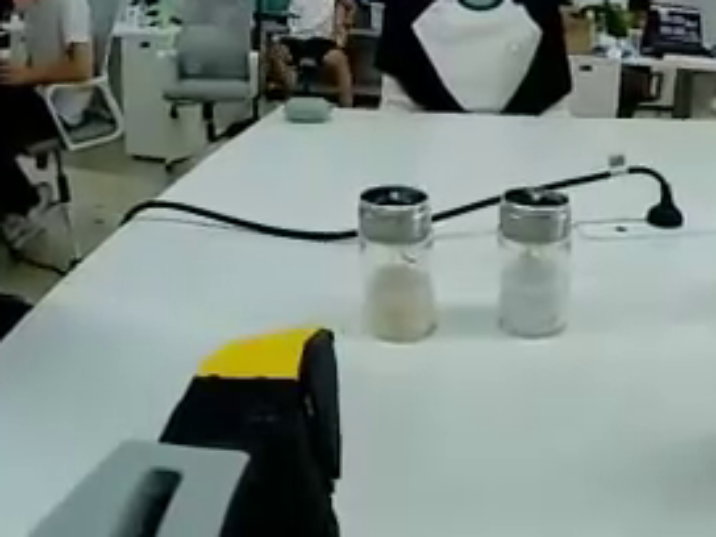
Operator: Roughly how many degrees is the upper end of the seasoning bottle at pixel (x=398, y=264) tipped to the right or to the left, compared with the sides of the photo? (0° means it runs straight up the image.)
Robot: left by 1°
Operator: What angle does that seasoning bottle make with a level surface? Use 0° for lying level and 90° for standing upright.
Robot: 86°
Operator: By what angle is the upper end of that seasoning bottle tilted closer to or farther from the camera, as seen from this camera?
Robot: closer by 24°
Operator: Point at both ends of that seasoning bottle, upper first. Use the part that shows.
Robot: (x=398, y=187) and (x=400, y=340)
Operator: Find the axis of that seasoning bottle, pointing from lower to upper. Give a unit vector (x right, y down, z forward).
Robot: x=-0.01, y=-0.91, z=-0.41
